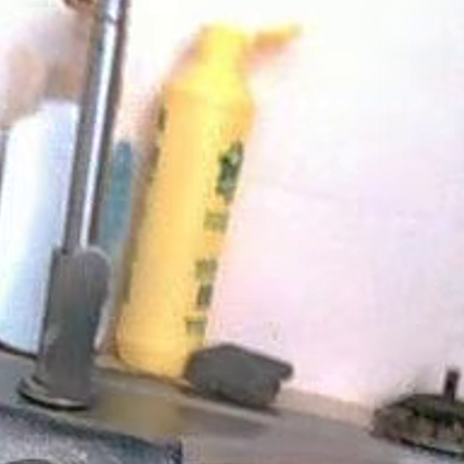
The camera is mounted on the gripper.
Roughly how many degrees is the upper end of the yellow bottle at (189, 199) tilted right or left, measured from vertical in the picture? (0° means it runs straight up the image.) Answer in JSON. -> {"direction": "right", "degrees": 13}
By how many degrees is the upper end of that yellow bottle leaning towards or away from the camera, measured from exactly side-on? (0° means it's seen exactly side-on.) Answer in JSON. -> {"direction": "away", "degrees": 2}
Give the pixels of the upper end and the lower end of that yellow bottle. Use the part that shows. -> (232, 14) and (150, 371)
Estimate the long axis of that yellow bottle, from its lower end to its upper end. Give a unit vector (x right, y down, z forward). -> x=0.23, y=-0.97, z=0.01
